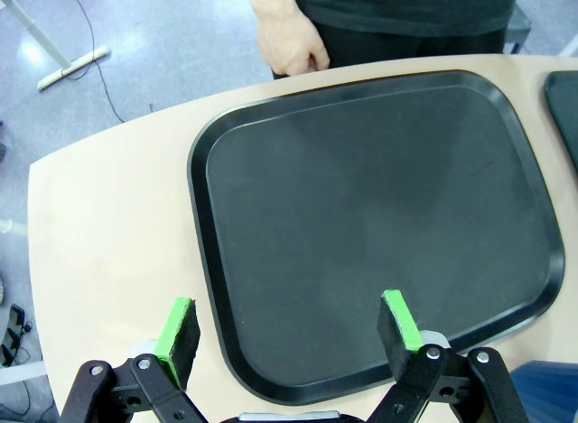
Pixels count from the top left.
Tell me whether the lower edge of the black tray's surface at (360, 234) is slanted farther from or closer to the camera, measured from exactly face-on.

closer

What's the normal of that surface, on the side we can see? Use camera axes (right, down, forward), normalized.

[-0.02, -0.23, -0.97]

